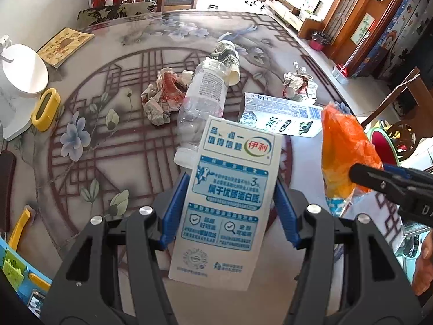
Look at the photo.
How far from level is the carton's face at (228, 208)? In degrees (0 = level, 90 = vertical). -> 18 degrees
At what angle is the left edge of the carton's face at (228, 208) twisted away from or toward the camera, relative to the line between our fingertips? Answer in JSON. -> {"direction": "toward", "degrees": 6}
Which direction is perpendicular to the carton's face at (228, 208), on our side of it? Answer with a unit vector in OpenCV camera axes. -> [0.04, -0.07, -1.00]
